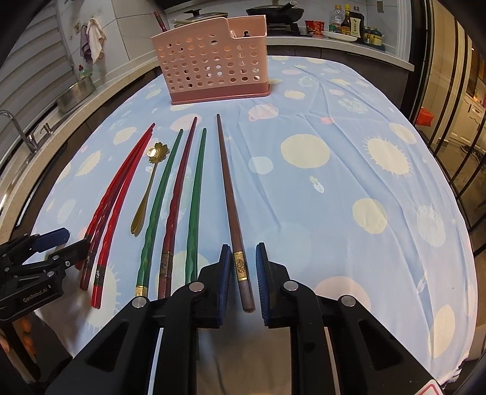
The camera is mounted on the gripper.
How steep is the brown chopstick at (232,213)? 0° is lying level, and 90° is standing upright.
0°
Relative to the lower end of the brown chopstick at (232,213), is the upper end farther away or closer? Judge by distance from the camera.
farther away
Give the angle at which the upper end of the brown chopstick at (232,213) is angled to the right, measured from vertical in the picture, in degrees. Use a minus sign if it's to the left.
-9
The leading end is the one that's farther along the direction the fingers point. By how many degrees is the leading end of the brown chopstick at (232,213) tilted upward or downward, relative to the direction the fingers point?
39° up
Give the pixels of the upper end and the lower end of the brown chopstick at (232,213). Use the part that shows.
(217,113) and (249,312)
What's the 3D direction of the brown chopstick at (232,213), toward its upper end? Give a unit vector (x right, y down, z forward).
[-0.16, -0.77, 0.61]
